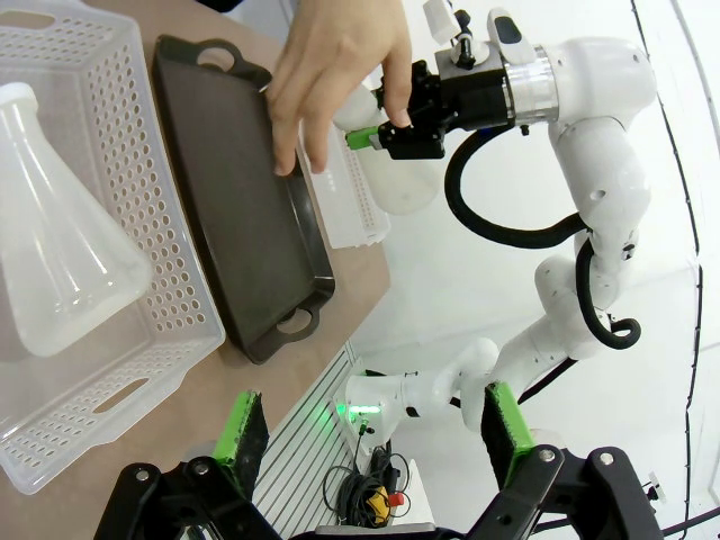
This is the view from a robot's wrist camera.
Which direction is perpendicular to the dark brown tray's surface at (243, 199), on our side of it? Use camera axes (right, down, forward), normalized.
x=0.92, y=-0.21, z=-0.33
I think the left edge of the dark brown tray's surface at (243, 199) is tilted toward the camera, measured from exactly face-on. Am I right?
Yes
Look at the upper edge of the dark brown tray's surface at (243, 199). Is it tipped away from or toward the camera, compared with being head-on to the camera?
Away
